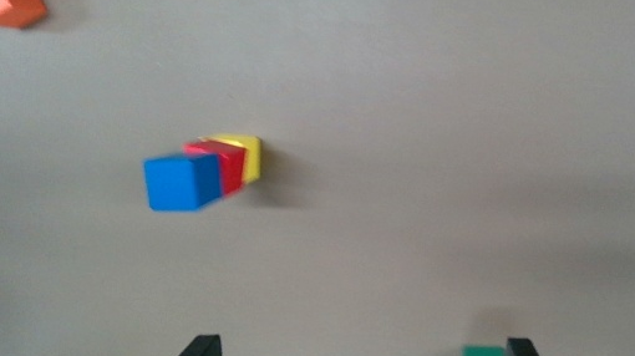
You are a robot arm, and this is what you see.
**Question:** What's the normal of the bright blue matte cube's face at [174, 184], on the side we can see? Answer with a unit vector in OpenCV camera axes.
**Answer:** (-0.27, 0.24, -0.93)

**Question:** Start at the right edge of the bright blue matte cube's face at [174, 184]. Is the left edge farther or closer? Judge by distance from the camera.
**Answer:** farther

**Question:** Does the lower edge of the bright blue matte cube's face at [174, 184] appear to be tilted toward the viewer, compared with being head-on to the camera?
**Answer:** no

